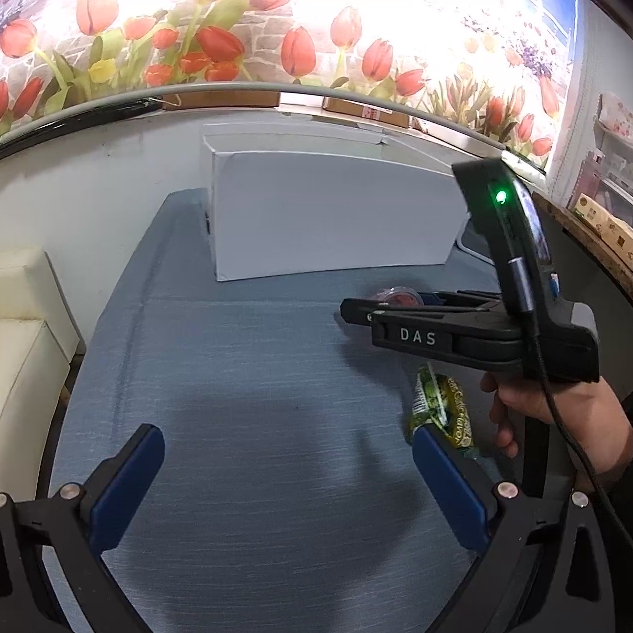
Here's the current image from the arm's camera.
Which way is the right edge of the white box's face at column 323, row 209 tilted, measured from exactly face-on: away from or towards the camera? away
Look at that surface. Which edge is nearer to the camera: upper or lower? upper
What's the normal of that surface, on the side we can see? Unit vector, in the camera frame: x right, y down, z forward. (0.36, 0.68, -0.64)
